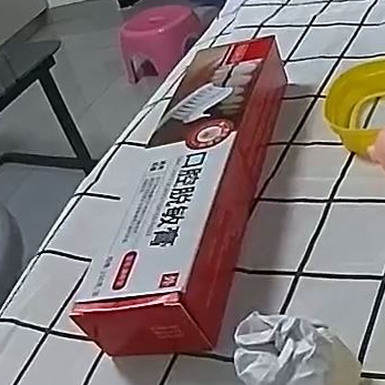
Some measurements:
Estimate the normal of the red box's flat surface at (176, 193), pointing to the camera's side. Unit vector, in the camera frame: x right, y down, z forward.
x=-0.36, y=-0.76, z=-0.54
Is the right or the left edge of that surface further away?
The left edge
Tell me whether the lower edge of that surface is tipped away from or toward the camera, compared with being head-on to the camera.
Toward the camera
